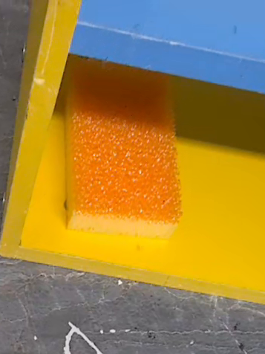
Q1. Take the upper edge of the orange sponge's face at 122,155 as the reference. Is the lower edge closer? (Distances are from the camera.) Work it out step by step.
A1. Normal (right, down, forward): [0.34, -0.64, -0.69]
Result: Yes.

